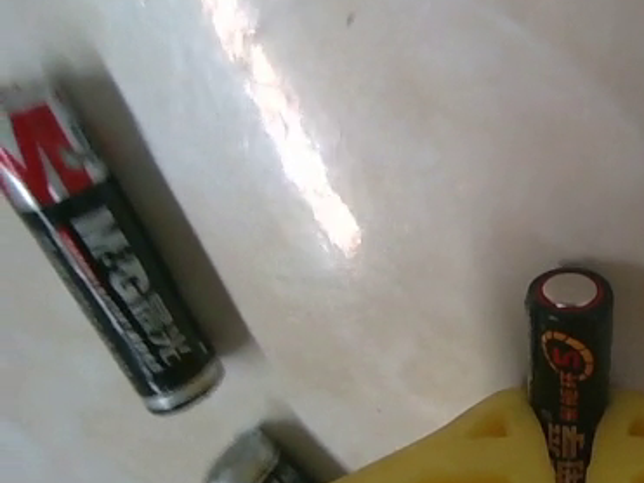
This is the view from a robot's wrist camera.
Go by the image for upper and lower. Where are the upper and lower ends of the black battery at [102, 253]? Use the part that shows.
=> [5, 90] and [191, 402]
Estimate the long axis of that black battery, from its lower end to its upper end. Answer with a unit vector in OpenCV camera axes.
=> [-0.36, -0.85, -0.39]
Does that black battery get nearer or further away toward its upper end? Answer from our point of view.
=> Nearer.
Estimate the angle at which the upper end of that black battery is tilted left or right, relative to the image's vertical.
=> Left by 31 degrees.
